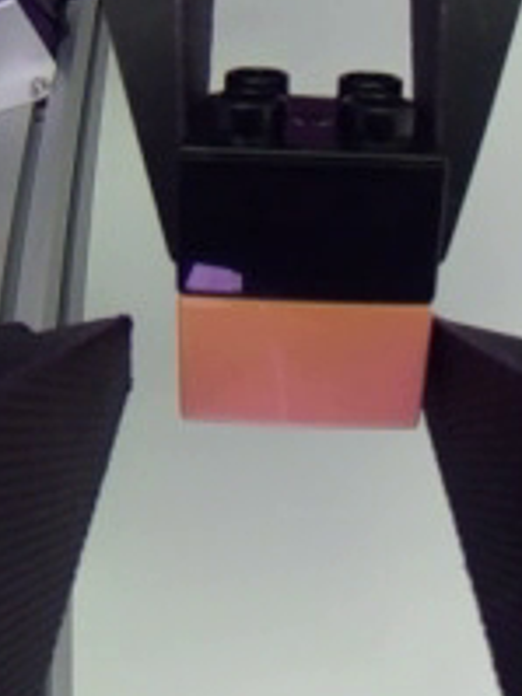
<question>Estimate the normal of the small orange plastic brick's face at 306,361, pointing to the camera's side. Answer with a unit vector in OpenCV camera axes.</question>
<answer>[-0.06, 0.45, -0.89]</answer>
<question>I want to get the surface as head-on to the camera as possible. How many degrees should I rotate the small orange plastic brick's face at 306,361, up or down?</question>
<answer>turn it 28 degrees up</answer>
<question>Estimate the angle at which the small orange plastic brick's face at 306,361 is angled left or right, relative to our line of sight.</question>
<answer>1 degree left</answer>
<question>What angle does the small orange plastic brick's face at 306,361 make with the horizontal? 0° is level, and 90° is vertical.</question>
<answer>56 degrees</answer>
